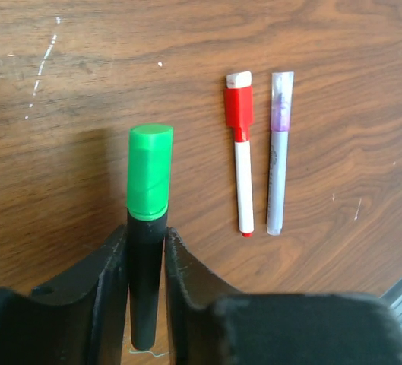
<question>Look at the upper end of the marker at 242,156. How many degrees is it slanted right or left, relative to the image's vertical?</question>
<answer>3 degrees left</answer>
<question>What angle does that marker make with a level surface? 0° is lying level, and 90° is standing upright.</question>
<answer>2 degrees</answer>
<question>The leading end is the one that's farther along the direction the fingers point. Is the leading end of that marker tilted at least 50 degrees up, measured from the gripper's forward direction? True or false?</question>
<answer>true</answer>
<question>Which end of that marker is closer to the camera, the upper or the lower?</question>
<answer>the upper end</answer>
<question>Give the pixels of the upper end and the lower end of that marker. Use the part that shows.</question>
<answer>238,72 and 246,236</answer>
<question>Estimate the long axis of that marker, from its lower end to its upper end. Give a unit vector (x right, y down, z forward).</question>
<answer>[-0.10, -0.91, -0.41]</answer>
